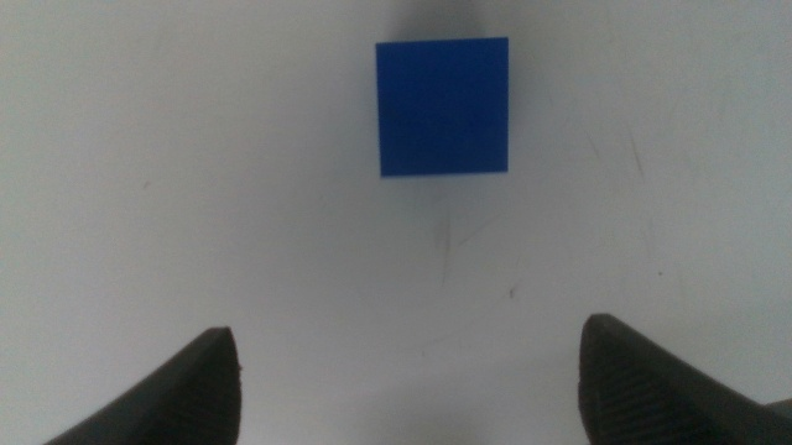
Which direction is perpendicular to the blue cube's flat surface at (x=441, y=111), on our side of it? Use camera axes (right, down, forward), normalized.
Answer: x=0.00, y=0.11, z=-0.99
